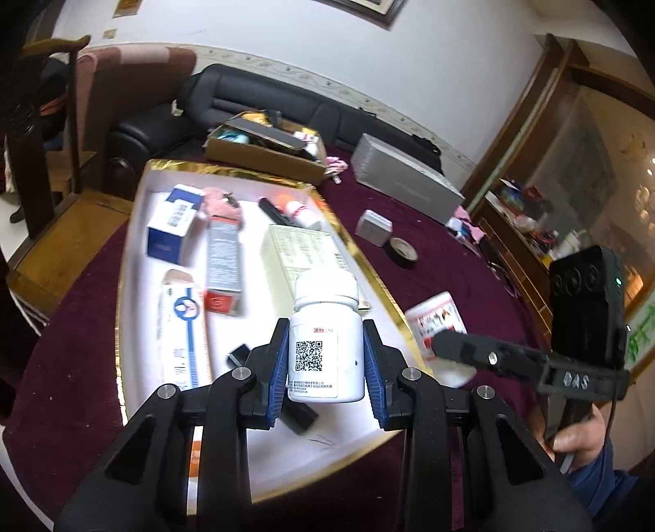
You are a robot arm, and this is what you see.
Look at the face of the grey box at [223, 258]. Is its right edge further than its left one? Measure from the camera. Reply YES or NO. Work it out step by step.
Normal (right, down, forward): x=0.48, y=-0.67, z=-0.56
Result: YES
